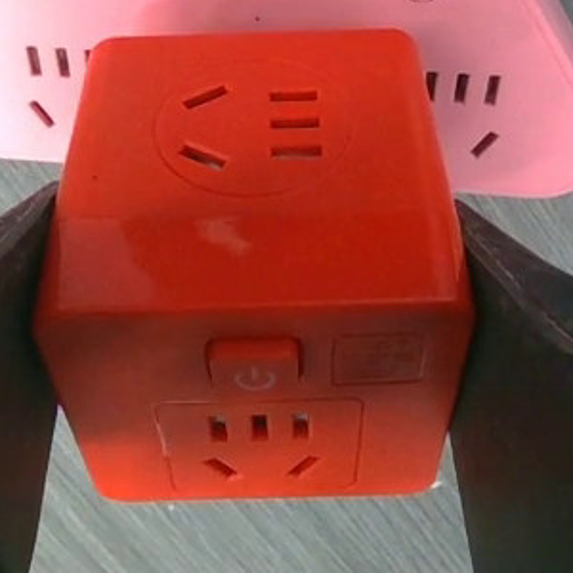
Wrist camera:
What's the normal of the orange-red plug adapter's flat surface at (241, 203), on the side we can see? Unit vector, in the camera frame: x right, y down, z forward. [-0.03, -0.48, -0.88]
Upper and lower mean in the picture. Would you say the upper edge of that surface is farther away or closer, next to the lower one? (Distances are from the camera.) Farther away.
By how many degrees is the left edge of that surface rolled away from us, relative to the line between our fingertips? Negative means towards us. 3
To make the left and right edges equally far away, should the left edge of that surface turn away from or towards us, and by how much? Turn it towards us by 5°.
